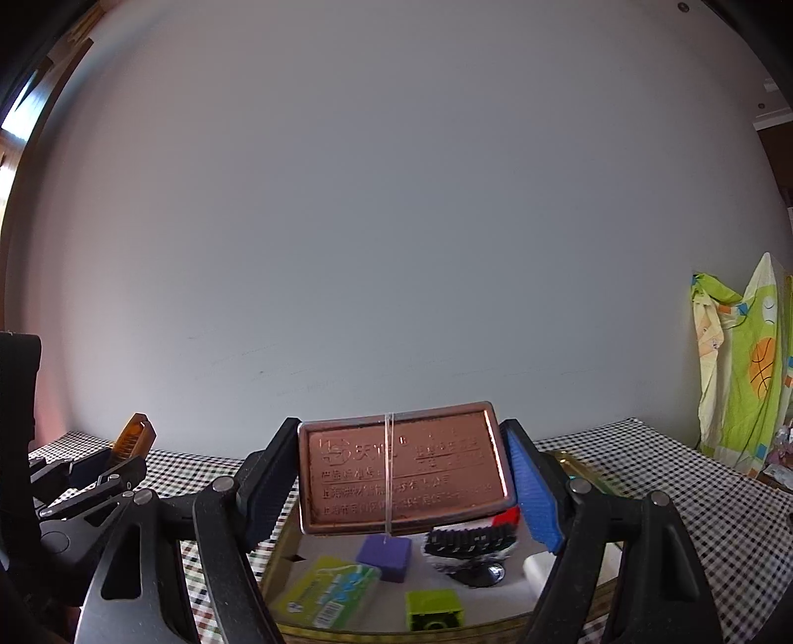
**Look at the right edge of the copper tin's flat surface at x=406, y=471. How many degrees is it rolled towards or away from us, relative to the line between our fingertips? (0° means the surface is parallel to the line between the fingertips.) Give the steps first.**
Normal (right, down, forward): x=-0.02, y=-0.68, z=-0.73
Line between the fingertips: x=1.00, y=0.00, z=-0.01
Result: towards by 1 degree

